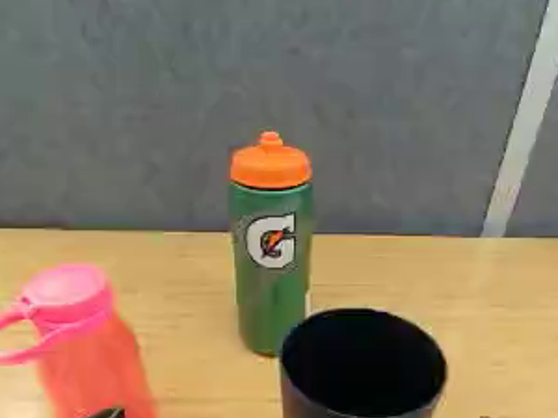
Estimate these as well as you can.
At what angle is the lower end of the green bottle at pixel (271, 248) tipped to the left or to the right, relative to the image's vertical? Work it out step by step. Ends: lower (269, 355); upper (273, 133)
Result: 1° left
